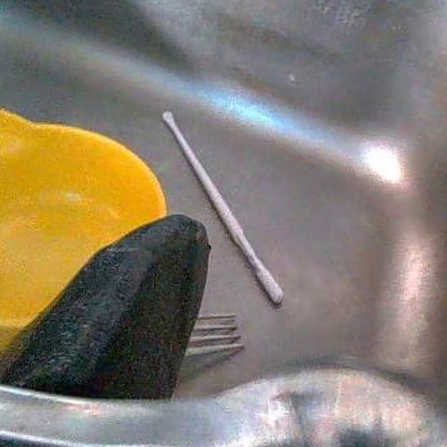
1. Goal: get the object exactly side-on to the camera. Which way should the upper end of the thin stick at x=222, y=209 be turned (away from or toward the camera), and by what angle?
Turn it 31 degrees toward the camera
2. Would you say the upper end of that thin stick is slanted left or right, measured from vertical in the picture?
Left
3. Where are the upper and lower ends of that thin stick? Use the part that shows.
x=164, y=112 and x=279, y=303
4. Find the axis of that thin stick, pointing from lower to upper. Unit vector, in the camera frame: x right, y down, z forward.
(-0.45, -0.76, 0.48)
